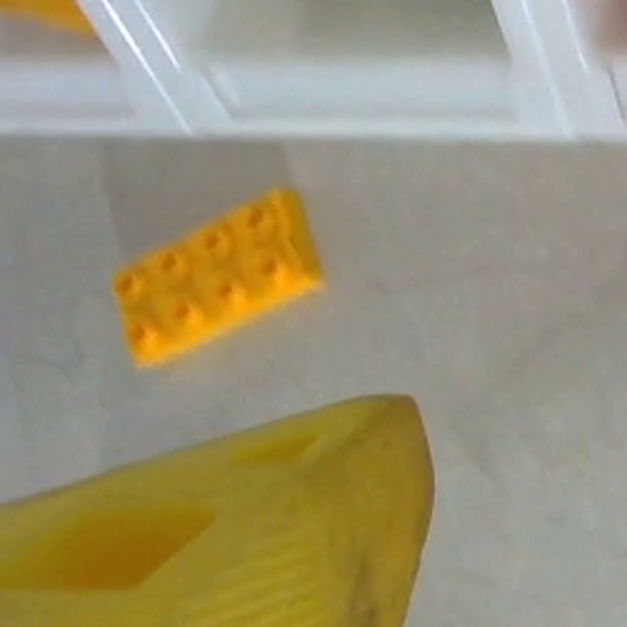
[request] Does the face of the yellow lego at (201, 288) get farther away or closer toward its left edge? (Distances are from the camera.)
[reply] farther away
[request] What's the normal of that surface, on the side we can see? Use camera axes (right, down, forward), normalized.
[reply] x=-0.59, y=-0.04, z=-0.81
